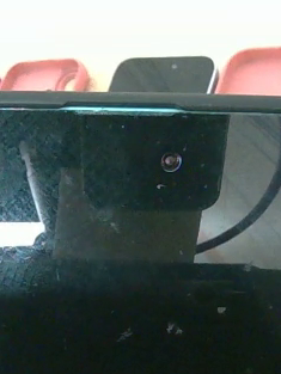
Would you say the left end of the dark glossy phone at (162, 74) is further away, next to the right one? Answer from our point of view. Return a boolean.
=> True
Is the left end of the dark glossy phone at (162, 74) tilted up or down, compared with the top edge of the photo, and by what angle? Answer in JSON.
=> {"direction": "down", "degrees": 2}
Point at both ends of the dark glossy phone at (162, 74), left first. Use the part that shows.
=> (108, 76) and (217, 72)
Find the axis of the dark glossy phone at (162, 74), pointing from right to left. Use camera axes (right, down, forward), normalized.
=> [-0.88, -0.09, 0.46]
